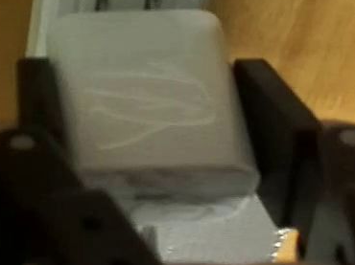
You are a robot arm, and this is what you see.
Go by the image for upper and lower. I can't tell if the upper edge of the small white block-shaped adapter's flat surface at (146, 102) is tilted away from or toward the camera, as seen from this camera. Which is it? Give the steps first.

Normal (right, down, forward): (0.12, -0.54, -0.83)
Result: Away from the camera

